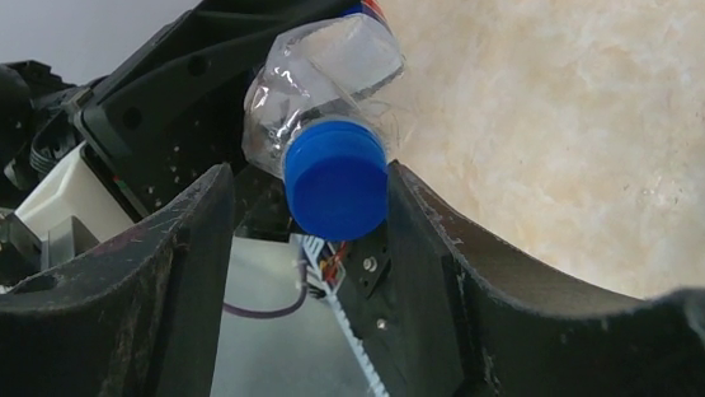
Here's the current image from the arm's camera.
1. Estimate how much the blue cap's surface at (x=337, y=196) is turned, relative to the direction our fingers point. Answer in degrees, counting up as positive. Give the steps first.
Normal (right, down, forward): x=0.08, y=0.54, z=-0.84
Fingers: x=-0.03, y=-0.87, z=0.49
Result: 27
